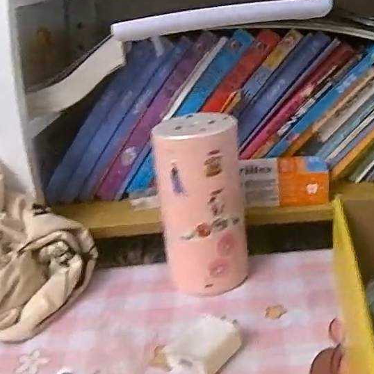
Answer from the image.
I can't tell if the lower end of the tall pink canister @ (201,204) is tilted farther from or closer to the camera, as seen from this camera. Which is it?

farther

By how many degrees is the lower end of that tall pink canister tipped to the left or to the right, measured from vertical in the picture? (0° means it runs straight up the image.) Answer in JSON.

{"direction": "right", "degrees": 6}

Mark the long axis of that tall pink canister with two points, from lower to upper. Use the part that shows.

(212,296) and (194,113)

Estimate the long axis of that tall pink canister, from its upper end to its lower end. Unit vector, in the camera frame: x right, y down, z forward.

[0.12, 0.94, 0.33]

